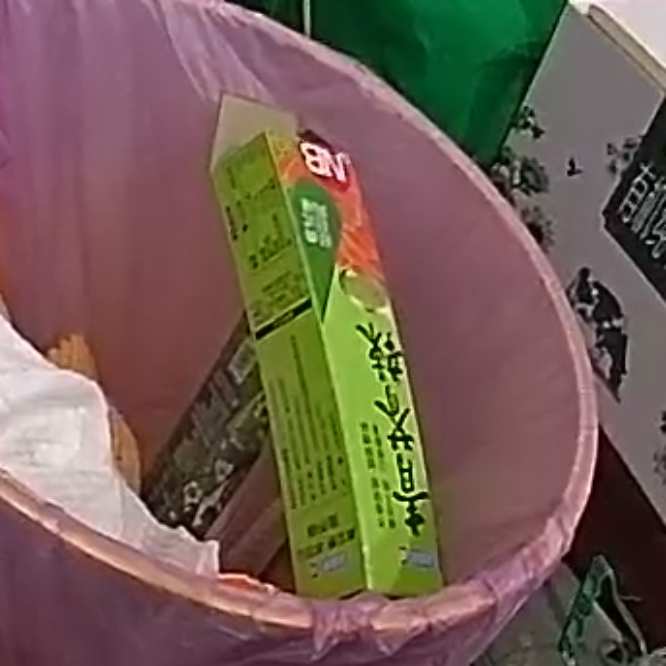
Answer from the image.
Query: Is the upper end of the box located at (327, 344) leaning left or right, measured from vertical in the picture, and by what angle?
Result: 13° left
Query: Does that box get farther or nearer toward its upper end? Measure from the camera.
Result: Farther
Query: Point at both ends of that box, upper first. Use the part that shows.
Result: (253, 90) and (374, 604)
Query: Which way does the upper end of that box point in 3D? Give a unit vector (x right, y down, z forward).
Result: [-0.22, -0.89, 0.41]
